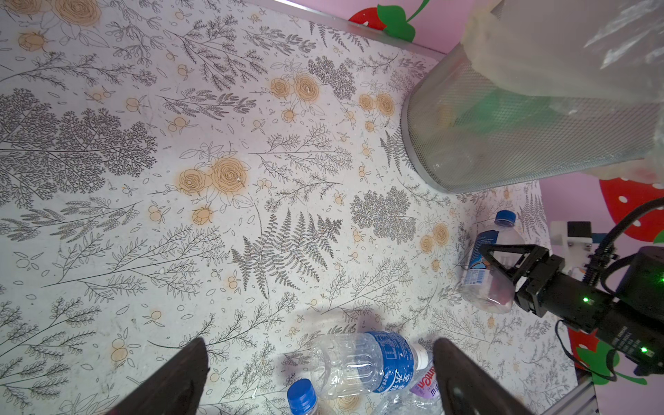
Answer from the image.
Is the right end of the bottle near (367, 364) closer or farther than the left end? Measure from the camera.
farther
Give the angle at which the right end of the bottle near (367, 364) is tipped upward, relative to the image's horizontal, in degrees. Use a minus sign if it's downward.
10
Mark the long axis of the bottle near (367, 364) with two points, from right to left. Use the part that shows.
(426, 354) and (310, 373)
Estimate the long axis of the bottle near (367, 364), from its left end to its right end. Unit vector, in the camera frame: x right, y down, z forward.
x=0.94, y=0.05, z=0.33
